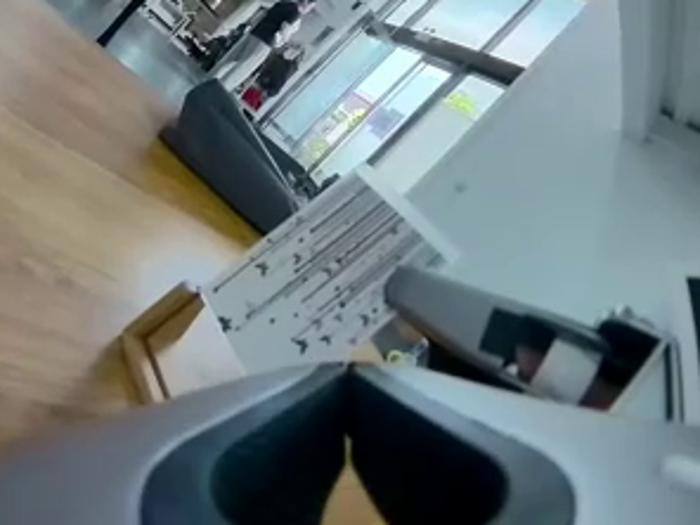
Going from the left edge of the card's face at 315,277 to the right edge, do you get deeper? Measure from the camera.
No
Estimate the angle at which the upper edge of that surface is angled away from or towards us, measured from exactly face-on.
Away by 14 degrees
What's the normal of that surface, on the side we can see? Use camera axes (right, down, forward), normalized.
(-0.16, -0.26, -0.95)
